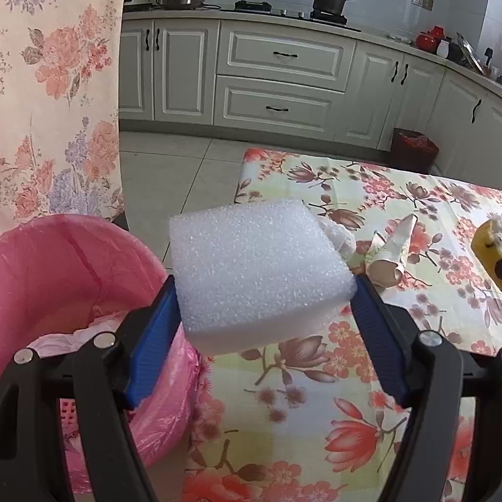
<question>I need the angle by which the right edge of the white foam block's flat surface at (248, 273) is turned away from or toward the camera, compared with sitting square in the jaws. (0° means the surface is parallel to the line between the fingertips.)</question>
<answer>0°</answer>
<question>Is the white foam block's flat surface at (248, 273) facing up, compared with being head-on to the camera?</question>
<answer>yes</answer>
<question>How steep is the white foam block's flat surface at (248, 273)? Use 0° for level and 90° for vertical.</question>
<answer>6°</answer>
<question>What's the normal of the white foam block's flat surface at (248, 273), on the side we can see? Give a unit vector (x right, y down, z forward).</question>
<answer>(-0.03, -0.65, -0.76)</answer>
